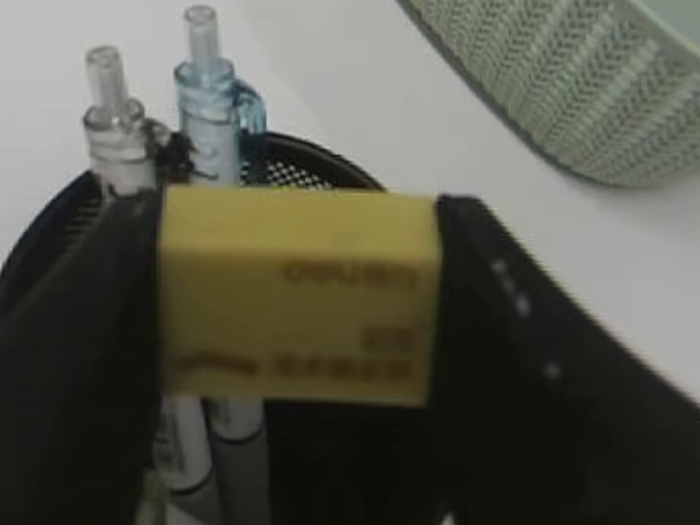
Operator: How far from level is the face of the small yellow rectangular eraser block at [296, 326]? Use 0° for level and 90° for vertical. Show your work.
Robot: Normal (right, down, forward): (0.04, 0.57, -0.82)
Up: (0.19, -0.34, -0.92)
Result: 56°
